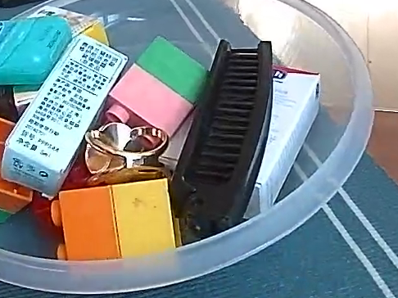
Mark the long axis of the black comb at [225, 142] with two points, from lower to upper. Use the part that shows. [194, 247] and [255, 37]
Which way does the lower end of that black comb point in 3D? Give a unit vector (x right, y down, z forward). (-0.24, 0.71, -0.66)
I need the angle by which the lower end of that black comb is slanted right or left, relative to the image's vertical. 16° left.
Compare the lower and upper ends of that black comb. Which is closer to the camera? Lower.
